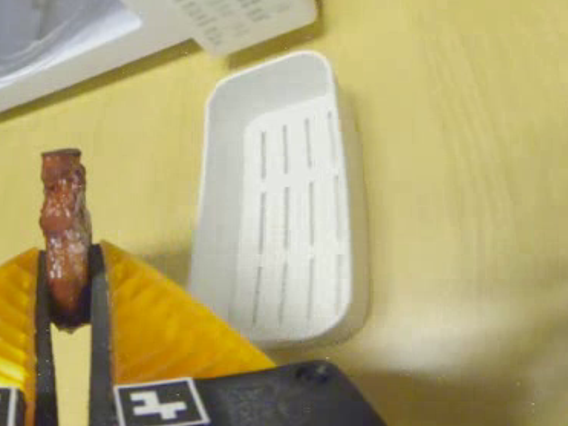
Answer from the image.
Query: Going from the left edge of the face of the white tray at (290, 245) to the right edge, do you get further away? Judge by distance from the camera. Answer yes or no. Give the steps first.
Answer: Normal (right, down, forward): (-0.35, -0.35, -0.87)
Result: no
